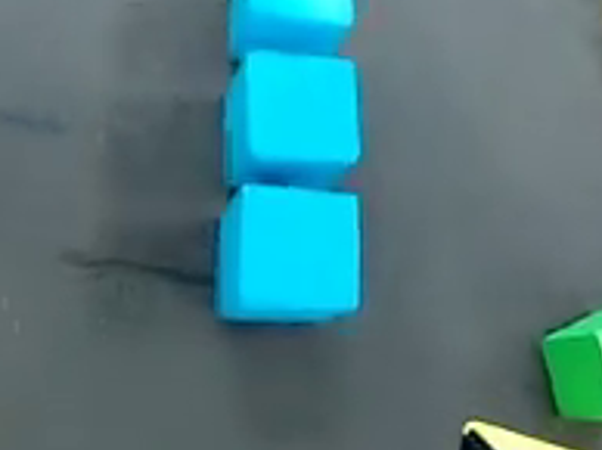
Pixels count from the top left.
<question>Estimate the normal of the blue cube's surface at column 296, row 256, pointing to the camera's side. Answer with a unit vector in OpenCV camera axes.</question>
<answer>(0.29, -0.24, -0.93)</answer>
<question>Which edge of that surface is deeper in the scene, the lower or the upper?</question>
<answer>upper</answer>
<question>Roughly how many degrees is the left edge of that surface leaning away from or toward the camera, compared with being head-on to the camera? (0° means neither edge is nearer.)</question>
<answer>17° toward</answer>
